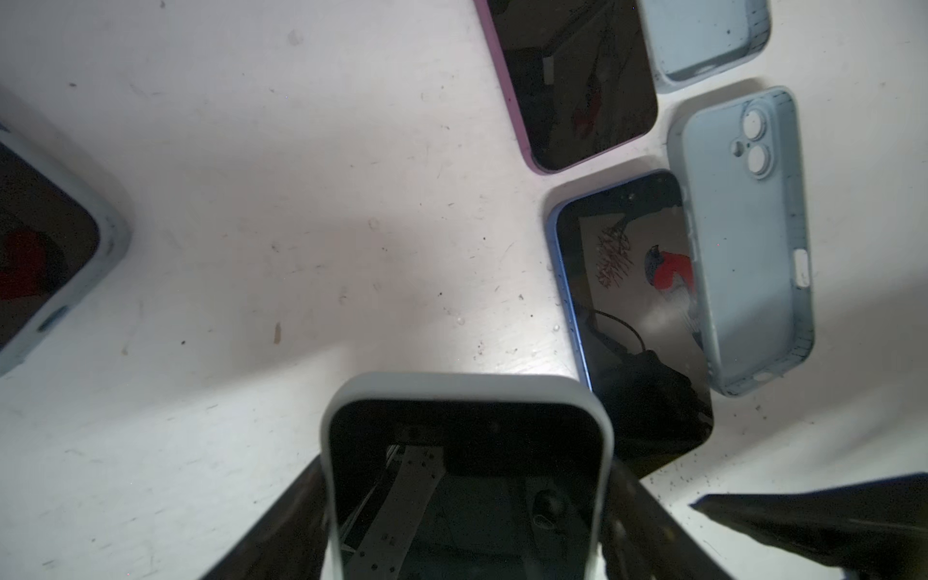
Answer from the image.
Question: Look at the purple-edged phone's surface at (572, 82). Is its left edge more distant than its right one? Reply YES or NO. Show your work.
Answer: Normal (right, down, forward): [0.26, 0.13, -0.96]
Result: NO

